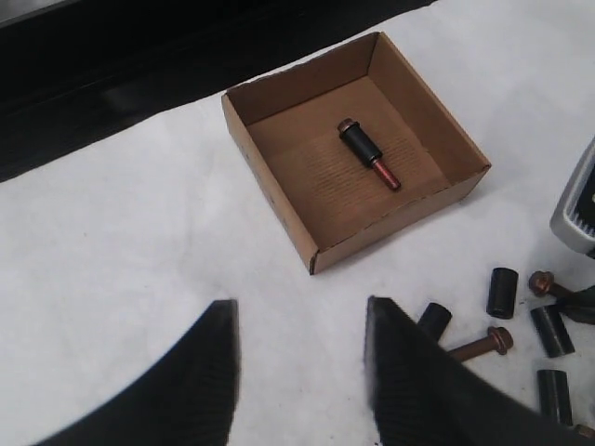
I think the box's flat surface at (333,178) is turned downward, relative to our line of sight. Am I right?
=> no
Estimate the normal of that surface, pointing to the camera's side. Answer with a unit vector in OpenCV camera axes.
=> [0.00, -0.37, -0.93]
